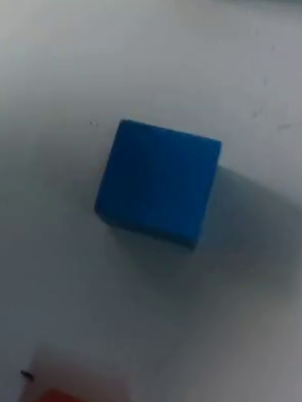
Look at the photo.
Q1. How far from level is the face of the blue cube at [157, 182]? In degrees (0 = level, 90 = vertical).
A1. 1°.

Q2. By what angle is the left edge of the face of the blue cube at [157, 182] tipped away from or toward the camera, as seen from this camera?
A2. 4° away from the camera.

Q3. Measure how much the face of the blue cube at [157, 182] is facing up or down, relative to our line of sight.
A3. 13° up.

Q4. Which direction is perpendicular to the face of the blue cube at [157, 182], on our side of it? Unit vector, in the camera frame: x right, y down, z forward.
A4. x=-0.07, y=-0.21, z=-0.98

